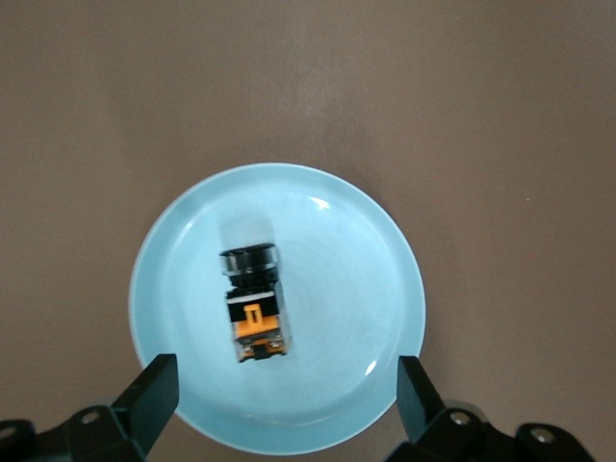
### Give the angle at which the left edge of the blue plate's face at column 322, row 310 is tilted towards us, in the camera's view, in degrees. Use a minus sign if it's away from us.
-2

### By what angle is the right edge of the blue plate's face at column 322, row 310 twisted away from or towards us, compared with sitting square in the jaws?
Towards us by 3°.

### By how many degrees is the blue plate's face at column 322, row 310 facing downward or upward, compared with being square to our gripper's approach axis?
Upward by 2°.

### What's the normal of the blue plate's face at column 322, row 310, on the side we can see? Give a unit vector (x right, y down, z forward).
(-0.07, 0.04, -1.00)

